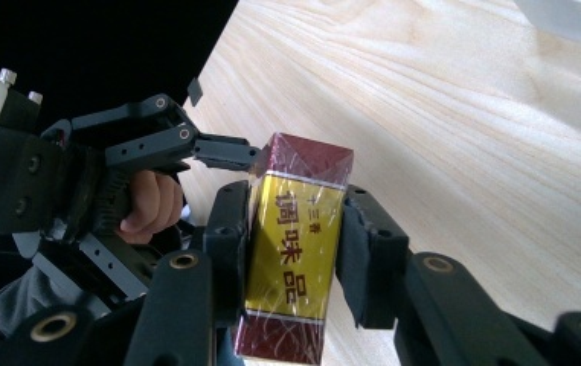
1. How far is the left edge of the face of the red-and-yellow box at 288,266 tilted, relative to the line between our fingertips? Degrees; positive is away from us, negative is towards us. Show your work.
Normal (right, down, forward): (0.18, -0.16, -0.97)
Line between the fingertips: (0.99, 0.01, 0.10)
Result: -4
